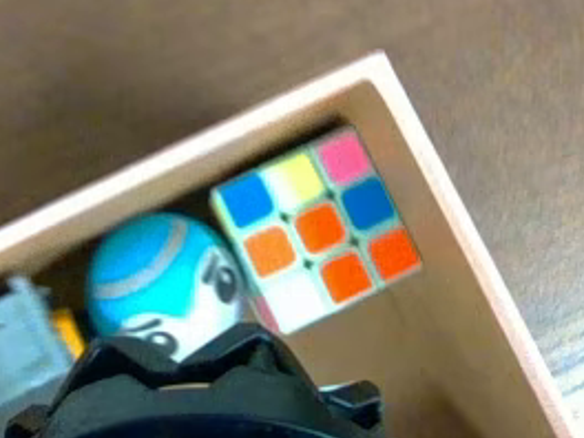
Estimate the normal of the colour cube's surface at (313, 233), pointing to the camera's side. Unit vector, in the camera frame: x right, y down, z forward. (0.16, -0.14, -0.98)
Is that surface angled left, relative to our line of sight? No
